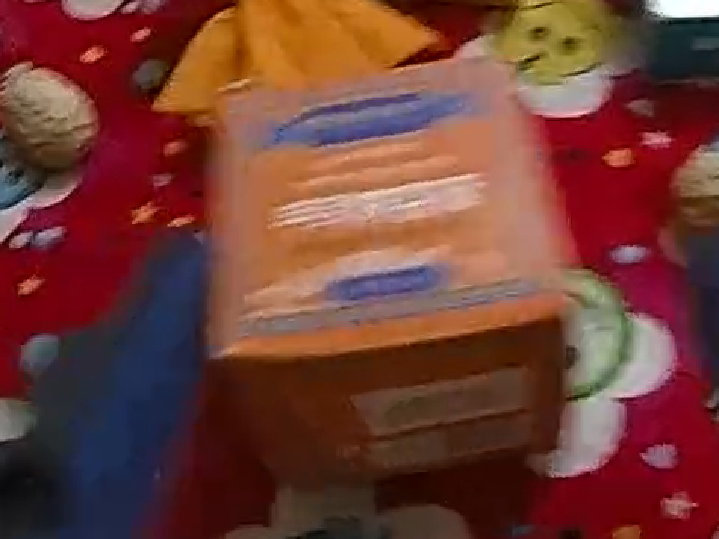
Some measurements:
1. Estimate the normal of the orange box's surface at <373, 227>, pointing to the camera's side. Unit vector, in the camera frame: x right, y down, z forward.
[-0.17, -0.51, -0.84]
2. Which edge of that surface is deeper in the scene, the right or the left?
Left.
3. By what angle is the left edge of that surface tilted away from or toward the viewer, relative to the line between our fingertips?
6 deg away.
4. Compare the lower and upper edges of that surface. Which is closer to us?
Lower.
